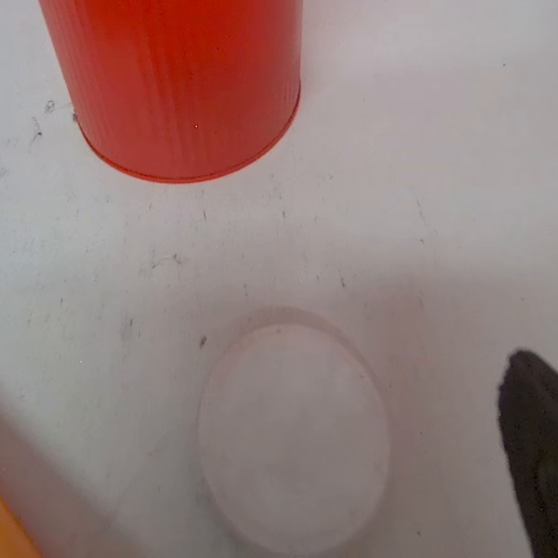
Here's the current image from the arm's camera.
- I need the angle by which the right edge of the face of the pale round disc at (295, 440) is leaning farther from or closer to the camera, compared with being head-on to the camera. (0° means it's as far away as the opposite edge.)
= 4° farther
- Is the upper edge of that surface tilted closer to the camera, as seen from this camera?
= no
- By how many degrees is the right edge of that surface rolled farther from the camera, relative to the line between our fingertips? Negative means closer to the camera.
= 0
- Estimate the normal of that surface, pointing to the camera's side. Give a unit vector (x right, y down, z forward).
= x=0.05, y=-0.45, z=-0.89
